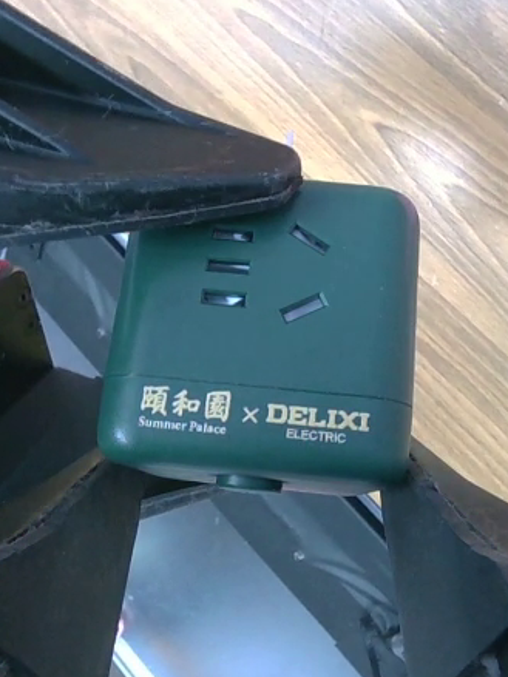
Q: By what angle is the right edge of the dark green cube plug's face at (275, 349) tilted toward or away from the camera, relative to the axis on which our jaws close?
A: away by 2 degrees
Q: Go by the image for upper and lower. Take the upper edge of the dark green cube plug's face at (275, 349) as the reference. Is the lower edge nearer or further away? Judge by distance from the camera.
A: nearer
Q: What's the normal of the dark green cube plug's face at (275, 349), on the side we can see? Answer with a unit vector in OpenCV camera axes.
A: x=-0.02, y=-0.26, z=-0.96
